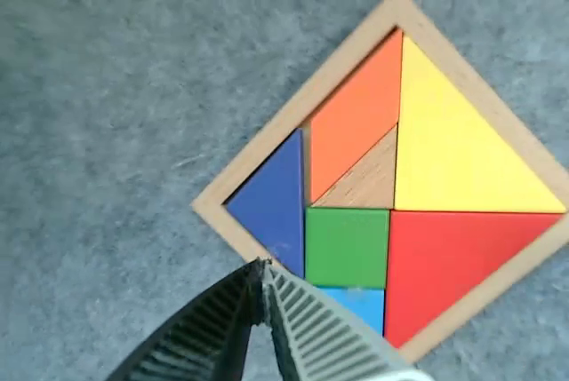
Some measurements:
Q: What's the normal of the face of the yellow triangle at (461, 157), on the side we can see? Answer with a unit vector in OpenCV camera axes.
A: [-0.12, 0.13, -0.98]
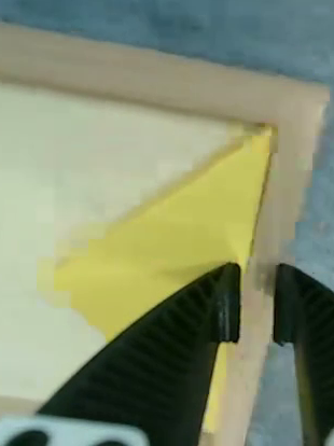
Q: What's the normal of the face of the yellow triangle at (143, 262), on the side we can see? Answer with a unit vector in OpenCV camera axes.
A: [-0.28, 0.40, -0.87]
